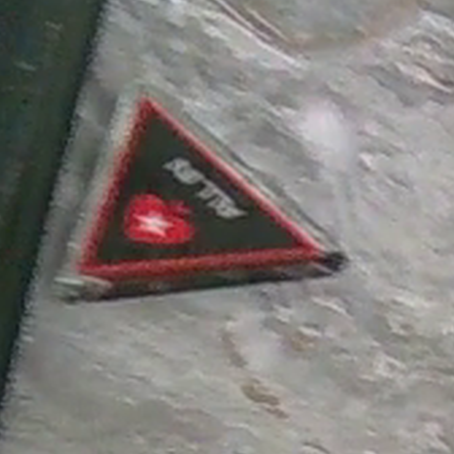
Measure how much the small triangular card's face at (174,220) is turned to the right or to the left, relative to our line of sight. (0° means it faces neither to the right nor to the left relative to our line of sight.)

10° right.

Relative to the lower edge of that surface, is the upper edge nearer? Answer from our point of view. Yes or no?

No.

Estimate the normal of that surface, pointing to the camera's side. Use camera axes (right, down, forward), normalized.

x=0.17, y=-0.65, z=-0.74

